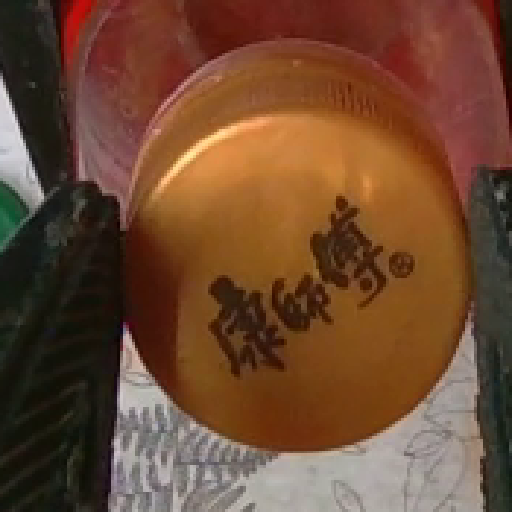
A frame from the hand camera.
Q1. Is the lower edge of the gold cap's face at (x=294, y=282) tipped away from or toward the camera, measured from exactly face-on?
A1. away from the camera

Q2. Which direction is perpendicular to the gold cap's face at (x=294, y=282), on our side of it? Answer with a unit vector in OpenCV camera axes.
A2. x=-0.02, y=0.36, z=-0.93

